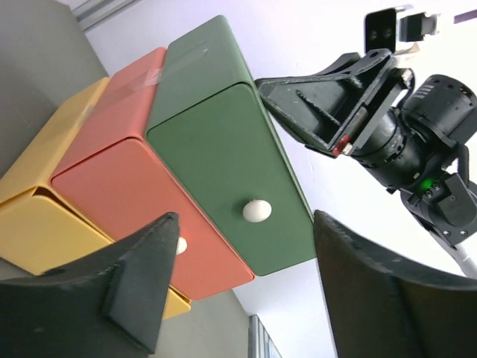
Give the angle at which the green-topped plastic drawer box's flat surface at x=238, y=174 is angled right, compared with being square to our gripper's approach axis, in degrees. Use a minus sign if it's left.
9
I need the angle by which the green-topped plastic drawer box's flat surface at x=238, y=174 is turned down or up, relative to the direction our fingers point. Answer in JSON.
{"direction": "up", "degrees": 12}
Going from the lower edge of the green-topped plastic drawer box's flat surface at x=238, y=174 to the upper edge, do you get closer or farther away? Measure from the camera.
Closer.
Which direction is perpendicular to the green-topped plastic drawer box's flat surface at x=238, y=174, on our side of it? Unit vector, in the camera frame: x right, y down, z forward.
(0.12, 0.61, -0.79)
